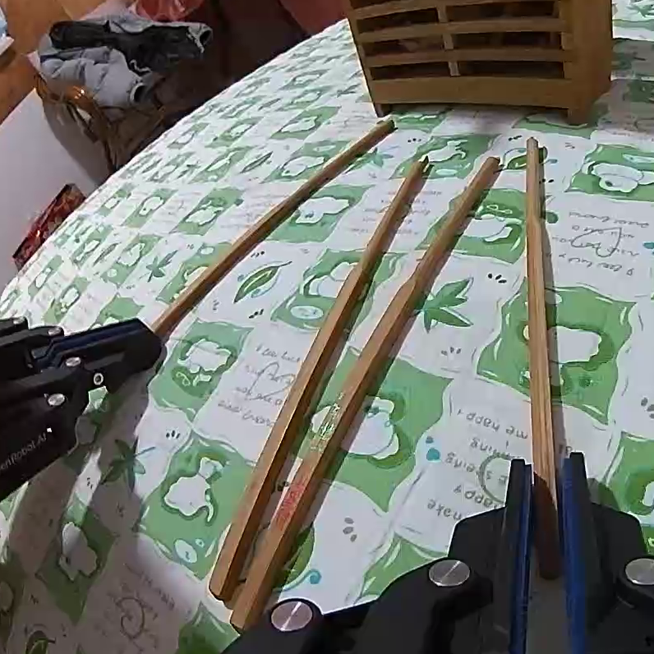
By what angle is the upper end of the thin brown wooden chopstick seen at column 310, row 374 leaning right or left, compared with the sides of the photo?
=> right by 25 deg
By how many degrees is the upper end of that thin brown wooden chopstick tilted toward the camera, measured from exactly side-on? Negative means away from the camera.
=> -31
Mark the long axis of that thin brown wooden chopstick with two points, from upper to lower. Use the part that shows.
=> column 429, row 160 and column 222, row 600
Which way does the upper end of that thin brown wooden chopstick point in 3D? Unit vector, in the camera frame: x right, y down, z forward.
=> x=0.41, y=-0.77, z=0.50
